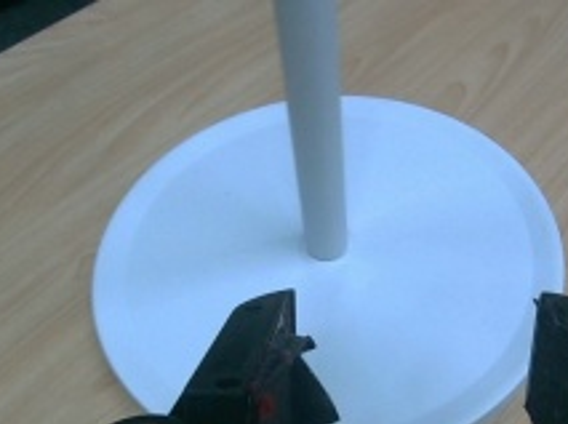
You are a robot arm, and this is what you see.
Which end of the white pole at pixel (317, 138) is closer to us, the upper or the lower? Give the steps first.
Ends: upper (306, 0); lower (327, 260)
Axis, lower to upper (right, down, forward): x=-0.10, y=-0.70, z=-0.70
Result: the upper end
